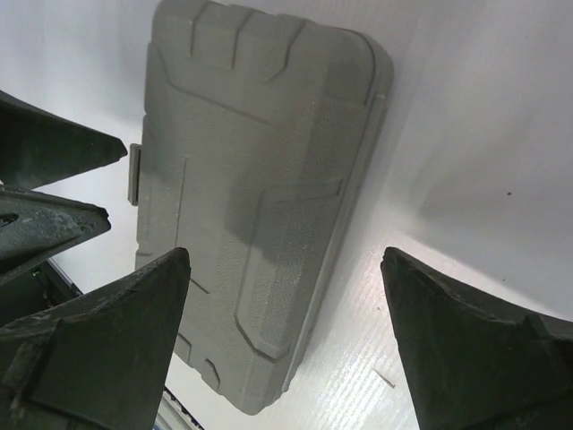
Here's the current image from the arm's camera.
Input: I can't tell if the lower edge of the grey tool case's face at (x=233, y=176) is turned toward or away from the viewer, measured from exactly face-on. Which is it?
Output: away from the viewer
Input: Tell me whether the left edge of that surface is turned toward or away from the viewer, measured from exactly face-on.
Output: away from the viewer
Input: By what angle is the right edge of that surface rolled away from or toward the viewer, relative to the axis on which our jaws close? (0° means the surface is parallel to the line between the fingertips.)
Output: 36 degrees toward the viewer
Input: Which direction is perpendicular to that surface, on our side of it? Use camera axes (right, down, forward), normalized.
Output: x=-0.58, y=0.22, z=-0.78
